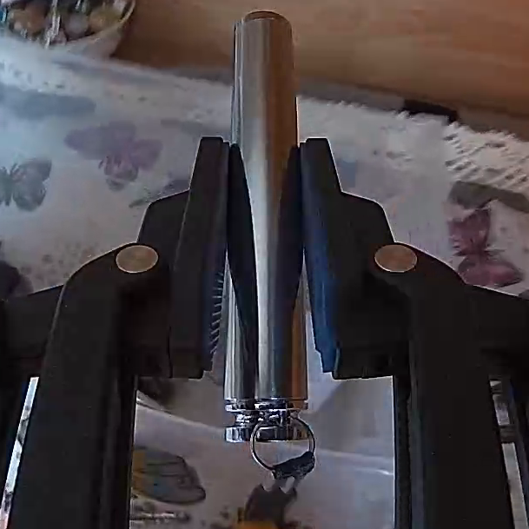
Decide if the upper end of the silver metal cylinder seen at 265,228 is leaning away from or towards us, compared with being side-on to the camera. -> away
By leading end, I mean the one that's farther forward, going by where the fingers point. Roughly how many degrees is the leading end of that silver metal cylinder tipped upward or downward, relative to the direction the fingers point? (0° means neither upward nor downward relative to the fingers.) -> 33° up
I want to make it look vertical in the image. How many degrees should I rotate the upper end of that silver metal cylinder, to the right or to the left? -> 0°
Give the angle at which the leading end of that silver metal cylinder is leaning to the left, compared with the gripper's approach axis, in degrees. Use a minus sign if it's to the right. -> 0
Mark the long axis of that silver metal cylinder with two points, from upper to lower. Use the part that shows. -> 264,12 and 266,441
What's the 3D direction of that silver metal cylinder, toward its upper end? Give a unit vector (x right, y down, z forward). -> x=0.00, y=-0.96, z=0.29
